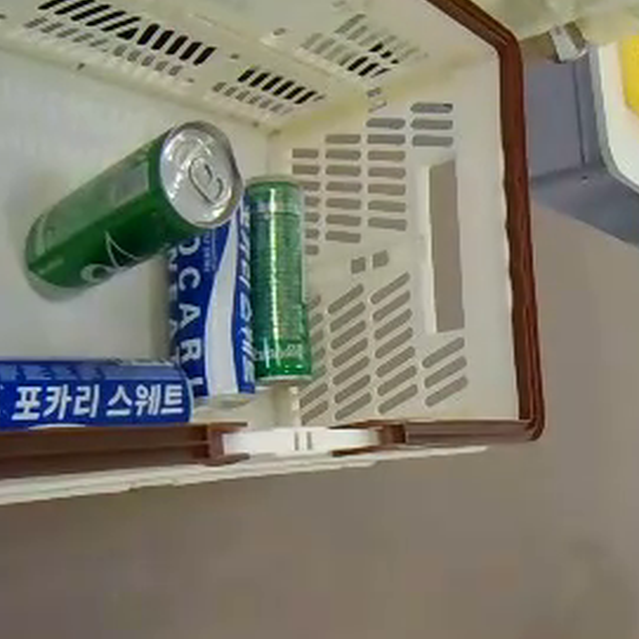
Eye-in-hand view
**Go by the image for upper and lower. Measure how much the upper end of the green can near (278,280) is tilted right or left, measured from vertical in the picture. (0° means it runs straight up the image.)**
Left by 2 degrees.

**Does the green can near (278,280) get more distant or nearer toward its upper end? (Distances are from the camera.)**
More distant.

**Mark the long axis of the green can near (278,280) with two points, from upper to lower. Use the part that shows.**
(276,176) and (284,383)

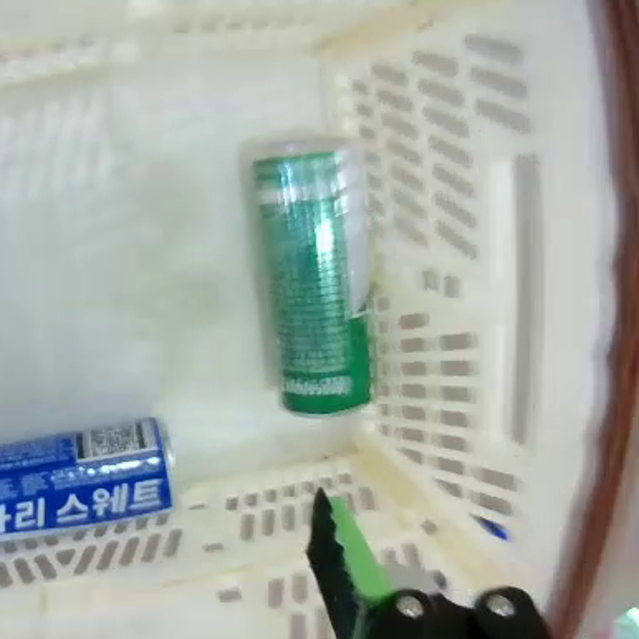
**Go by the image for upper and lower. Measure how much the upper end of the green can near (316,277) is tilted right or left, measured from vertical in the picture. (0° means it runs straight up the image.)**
Left by 5 degrees.

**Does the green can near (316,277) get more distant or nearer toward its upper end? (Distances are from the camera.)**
Nearer.

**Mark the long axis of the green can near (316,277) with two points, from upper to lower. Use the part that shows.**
(299,140) and (325,414)

